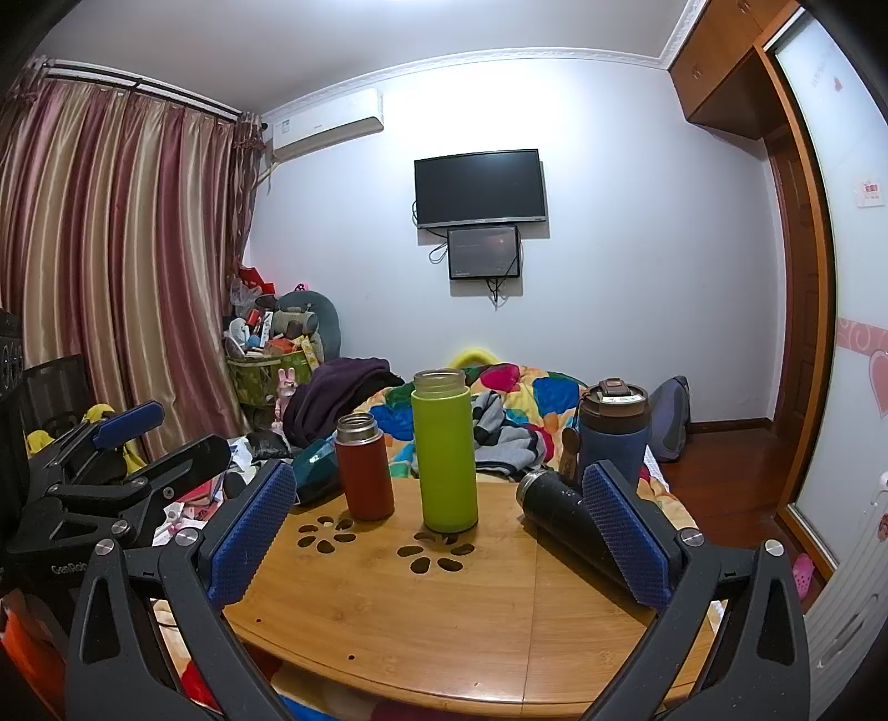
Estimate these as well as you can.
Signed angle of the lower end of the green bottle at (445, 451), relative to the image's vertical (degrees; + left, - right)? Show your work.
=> Ends: lower (452, 533); upper (439, 369)
Result: -4
